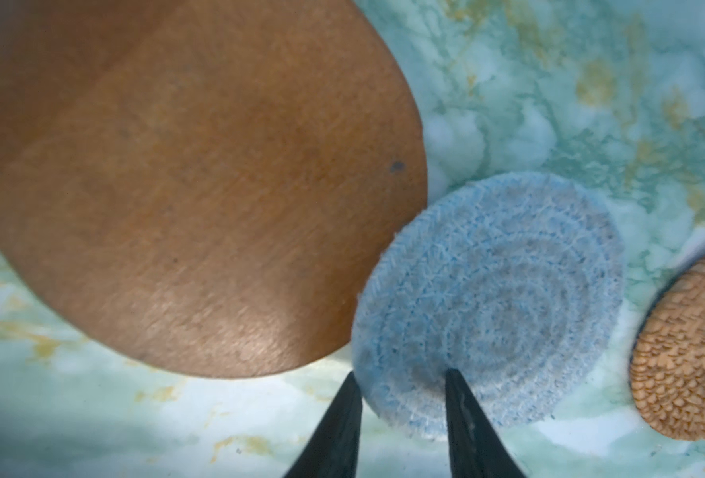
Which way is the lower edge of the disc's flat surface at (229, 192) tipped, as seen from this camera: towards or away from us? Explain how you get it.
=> Normal (right, down, forward): [-0.01, 0.27, -0.96]
Result: Away from us.
